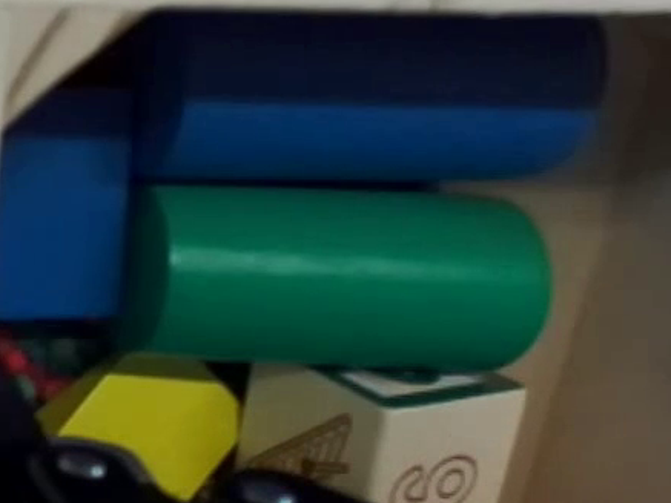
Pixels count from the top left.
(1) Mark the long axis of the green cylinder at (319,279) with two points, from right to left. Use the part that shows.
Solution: (550,287) and (122,272)
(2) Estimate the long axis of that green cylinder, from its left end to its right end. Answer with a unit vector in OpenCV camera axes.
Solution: x=0.88, y=0.05, z=0.47
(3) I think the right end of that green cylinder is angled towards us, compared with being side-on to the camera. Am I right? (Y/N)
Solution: N
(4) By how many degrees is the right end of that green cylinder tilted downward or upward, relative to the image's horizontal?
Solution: Down by 2°.
